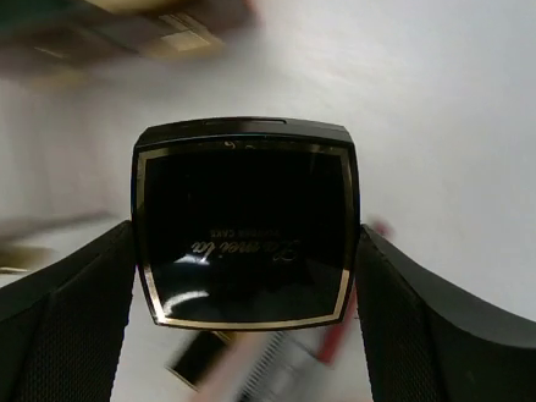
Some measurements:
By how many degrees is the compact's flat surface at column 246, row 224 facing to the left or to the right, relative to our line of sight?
left by 3°
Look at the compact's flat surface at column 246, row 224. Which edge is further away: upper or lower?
lower
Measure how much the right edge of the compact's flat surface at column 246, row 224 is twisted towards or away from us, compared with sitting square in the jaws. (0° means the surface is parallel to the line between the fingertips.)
0°
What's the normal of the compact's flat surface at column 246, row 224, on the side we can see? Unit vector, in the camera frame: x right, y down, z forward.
(-0.01, 0.33, -0.94)
